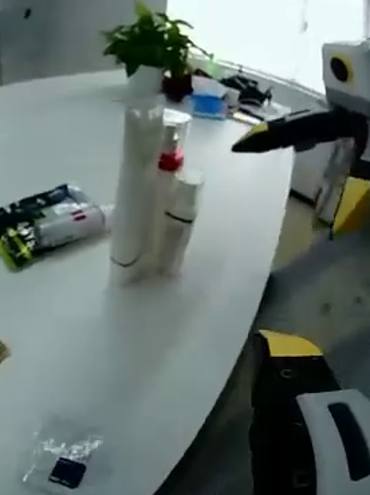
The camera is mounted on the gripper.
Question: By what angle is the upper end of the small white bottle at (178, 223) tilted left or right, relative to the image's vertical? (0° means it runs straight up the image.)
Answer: 15 degrees right.

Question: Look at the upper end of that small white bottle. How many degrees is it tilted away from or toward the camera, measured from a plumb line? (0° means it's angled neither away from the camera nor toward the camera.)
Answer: 4 degrees away.

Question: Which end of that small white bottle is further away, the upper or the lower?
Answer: Lower.

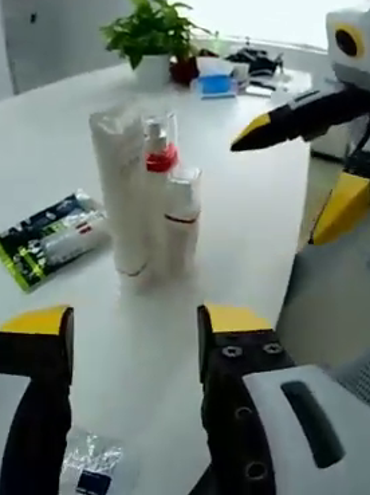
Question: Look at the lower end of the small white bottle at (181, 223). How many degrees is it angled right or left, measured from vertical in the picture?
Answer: 4 degrees left.

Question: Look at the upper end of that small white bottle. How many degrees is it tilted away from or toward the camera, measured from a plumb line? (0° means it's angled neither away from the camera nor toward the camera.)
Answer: 4 degrees away.

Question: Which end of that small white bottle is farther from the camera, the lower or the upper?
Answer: Lower.

